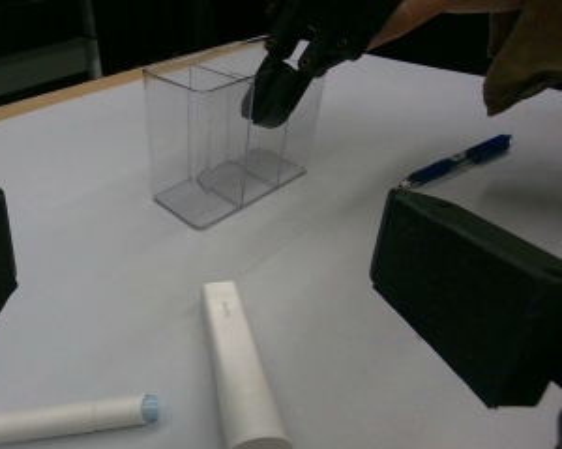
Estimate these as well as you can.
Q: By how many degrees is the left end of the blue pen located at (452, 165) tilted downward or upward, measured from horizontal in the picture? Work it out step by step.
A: Ends: left (399, 185); right (513, 141)
Result: Down by 21 degrees
